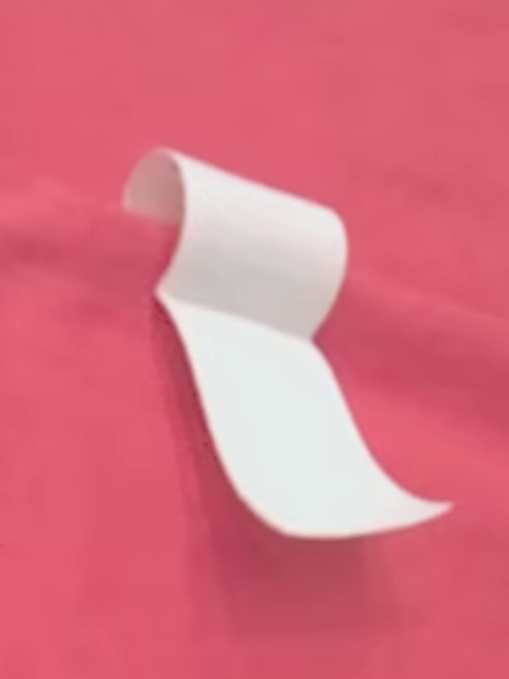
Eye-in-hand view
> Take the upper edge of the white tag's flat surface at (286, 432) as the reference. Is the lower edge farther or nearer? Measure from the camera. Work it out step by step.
Normal (right, down, forward): (0.57, -0.64, -0.51)
Result: nearer
